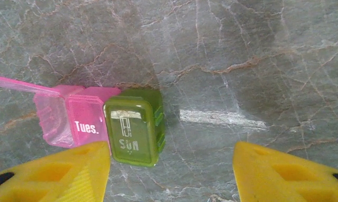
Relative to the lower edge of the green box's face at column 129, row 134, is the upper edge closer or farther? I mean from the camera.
Closer

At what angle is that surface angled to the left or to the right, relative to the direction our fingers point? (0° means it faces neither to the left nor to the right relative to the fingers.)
To the left by 17°

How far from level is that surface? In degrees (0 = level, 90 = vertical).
2°

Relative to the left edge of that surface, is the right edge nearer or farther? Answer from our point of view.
Nearer

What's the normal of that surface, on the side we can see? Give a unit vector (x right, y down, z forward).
[-0.30, 0.39, -0.87]

